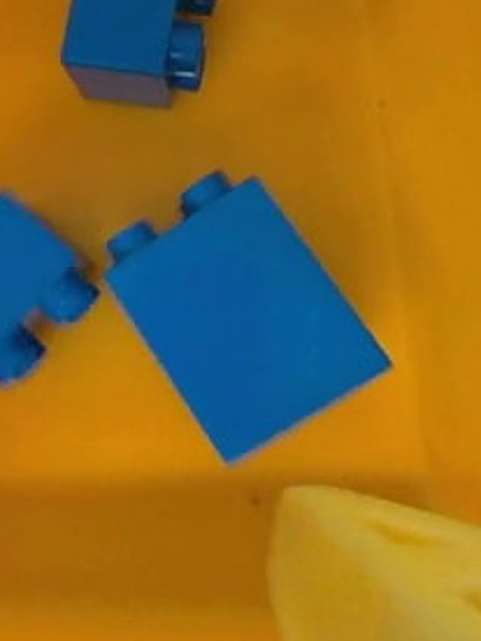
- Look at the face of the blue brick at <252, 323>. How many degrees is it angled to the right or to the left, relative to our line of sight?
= Right by 4 degrees.
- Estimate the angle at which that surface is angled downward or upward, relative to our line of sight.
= Down by 1 degree.
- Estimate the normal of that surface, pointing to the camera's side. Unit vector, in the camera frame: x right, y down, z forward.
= [0.06, 0.02, -1.00]
